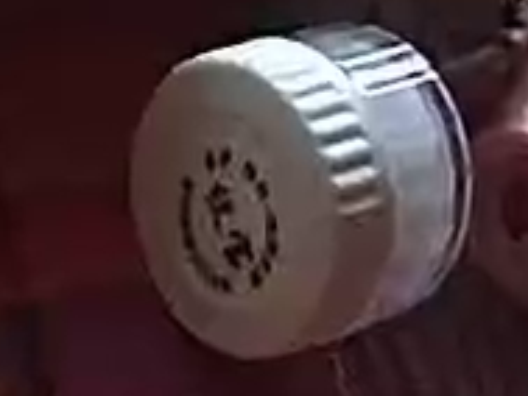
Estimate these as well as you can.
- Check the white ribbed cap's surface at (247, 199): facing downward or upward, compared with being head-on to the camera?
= Down
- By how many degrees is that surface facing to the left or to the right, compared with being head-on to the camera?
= 47 degrees left
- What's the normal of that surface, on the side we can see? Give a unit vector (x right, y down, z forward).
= x=-0.70, y=0.21, z=-0.68
